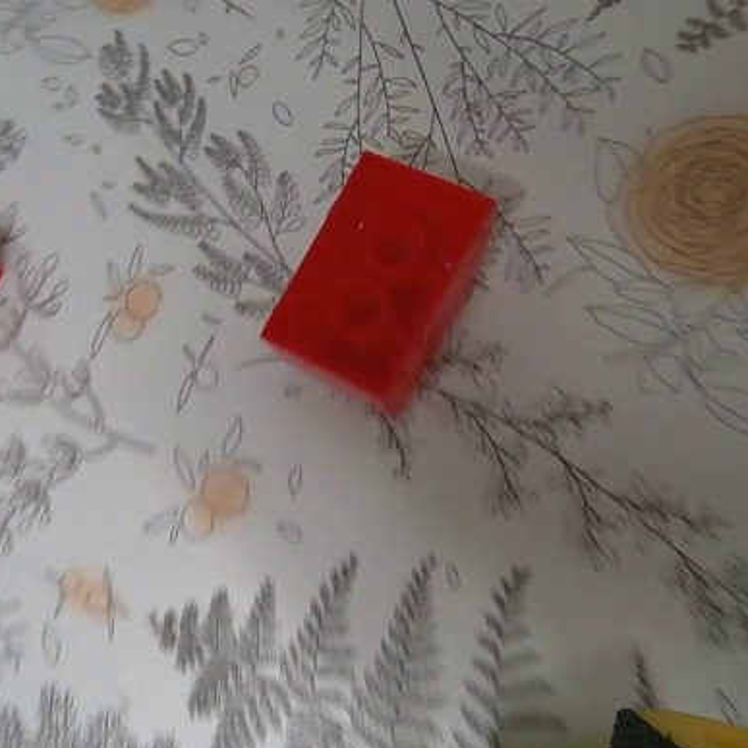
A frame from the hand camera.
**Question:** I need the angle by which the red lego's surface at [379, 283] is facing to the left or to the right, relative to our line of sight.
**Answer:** left by 9 degrees

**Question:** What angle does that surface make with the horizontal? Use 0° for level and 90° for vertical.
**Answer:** 2 degrees

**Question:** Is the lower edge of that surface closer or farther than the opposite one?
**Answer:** closer

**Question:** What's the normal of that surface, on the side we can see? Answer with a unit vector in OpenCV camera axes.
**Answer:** [-0.15, -0.23, -0.96]

